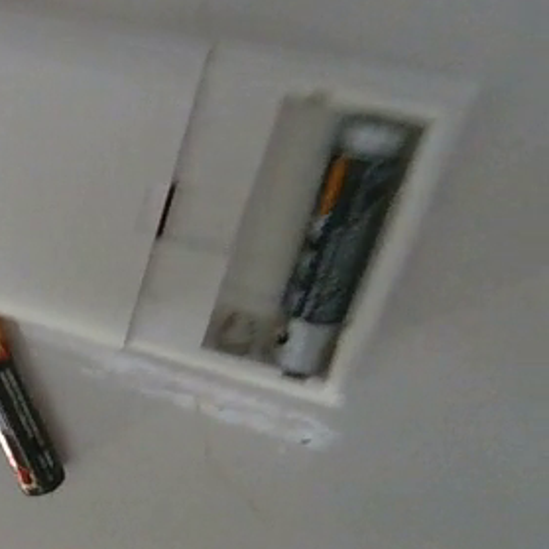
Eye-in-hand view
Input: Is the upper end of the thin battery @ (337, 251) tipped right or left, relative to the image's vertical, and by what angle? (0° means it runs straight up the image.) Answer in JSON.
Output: {"direction": "right", "degrees": 19}
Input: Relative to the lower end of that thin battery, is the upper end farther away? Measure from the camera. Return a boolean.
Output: False
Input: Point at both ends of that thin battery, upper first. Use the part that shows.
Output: (383, 117) and (293, 376)
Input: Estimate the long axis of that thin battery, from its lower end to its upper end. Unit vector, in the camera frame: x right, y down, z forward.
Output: (0.27, -0.93, -0.24)
